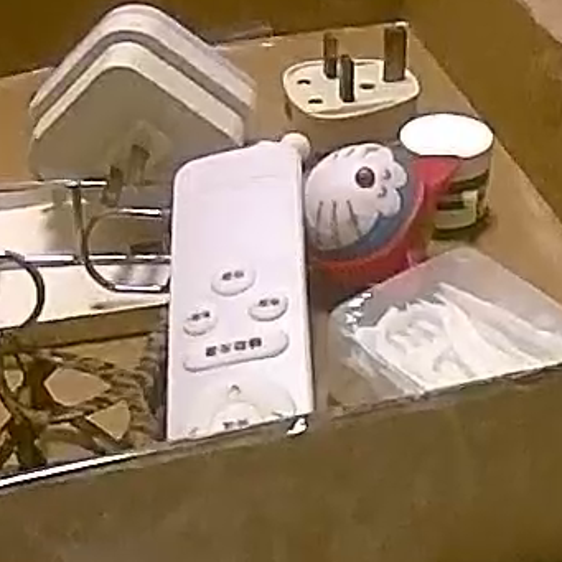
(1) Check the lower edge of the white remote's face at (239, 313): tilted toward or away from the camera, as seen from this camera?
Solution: toward the camera
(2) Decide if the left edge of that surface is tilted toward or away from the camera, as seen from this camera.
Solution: away from the camera
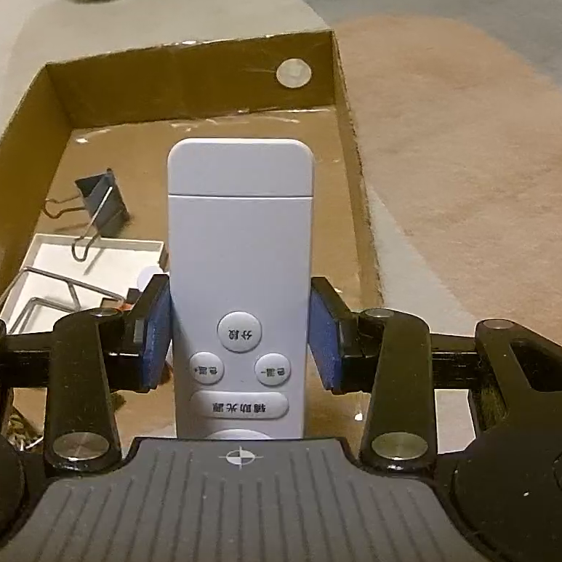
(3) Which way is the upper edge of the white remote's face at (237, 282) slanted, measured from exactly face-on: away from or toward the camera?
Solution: toward the camera
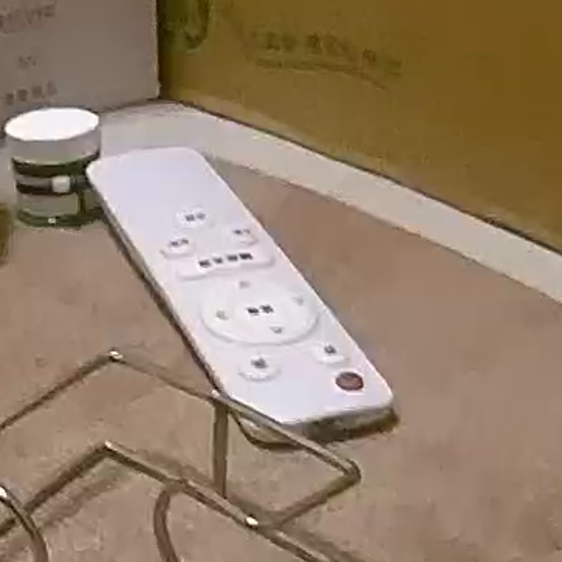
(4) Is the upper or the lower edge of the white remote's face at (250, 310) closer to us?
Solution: the lower edge
